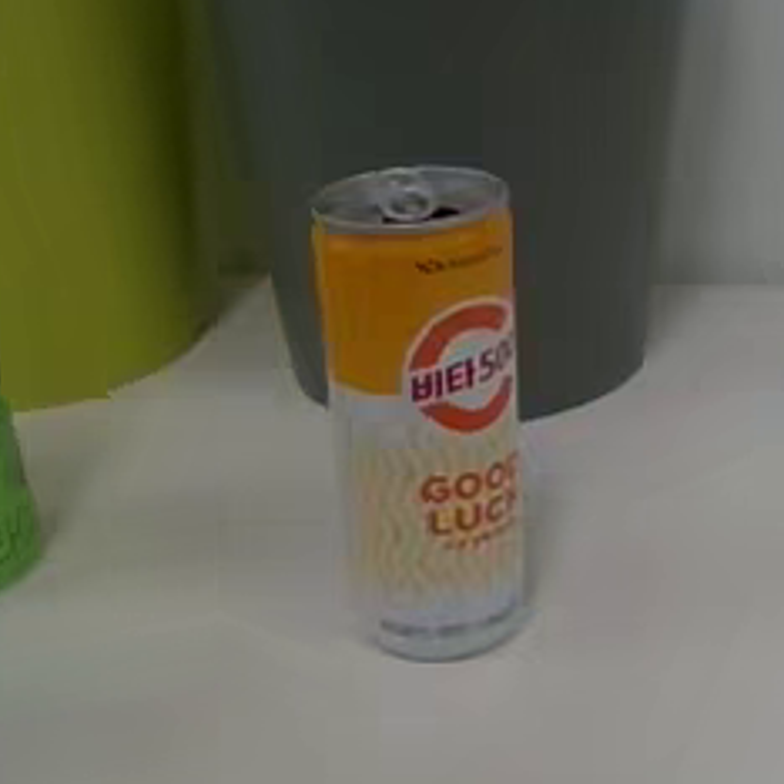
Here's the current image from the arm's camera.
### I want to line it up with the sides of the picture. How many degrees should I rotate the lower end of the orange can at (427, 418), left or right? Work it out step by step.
Ends: lower (452, 658); upper (401, 167)
Result: Turn it left by 6 deg

